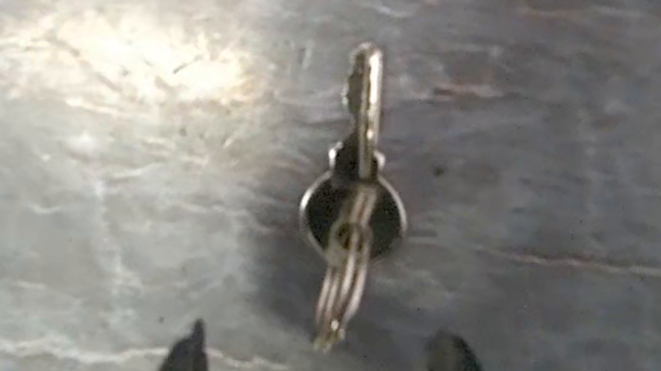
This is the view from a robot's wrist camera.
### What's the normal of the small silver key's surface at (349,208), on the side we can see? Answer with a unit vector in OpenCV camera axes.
[-0.16, 0.50, -0.85]

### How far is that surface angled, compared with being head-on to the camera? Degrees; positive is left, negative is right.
9

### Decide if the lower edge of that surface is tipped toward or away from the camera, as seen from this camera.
Away from the camera.

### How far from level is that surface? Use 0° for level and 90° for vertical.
0 degrees.

